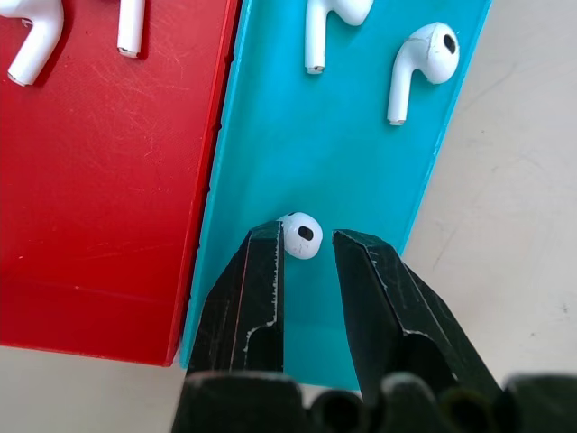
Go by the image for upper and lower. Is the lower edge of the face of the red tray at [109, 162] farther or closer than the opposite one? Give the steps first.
Normal (right, down, forward): (0.12, 0.29, -0.95)
Result: farther
